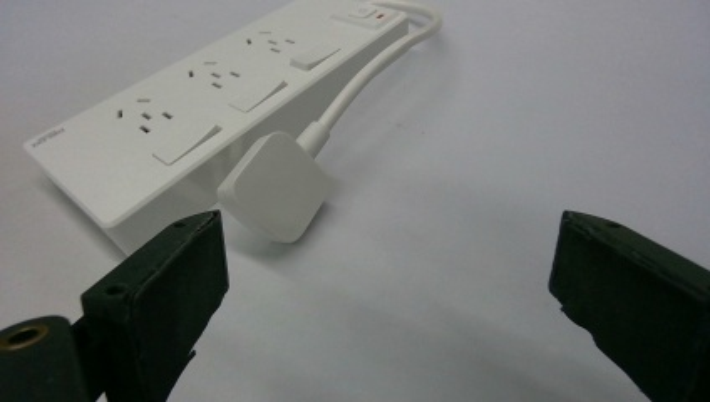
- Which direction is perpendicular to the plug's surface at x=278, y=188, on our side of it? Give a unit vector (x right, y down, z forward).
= (0.66, 0.01, -0.75)
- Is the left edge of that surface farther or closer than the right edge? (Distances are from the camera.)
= closer
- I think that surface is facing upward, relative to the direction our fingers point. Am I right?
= yep
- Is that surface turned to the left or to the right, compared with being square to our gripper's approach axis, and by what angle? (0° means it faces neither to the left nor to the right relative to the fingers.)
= right by 42°
